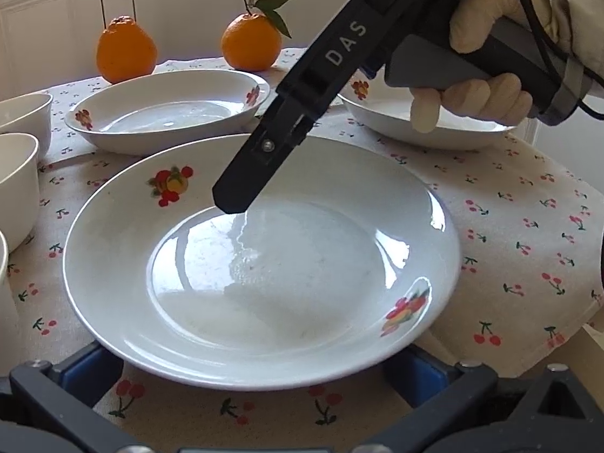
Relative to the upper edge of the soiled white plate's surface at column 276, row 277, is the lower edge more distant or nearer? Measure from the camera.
Nearer.

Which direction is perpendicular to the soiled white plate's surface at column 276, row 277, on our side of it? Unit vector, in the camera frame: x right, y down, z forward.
[0.01, -0.79, -0.62]

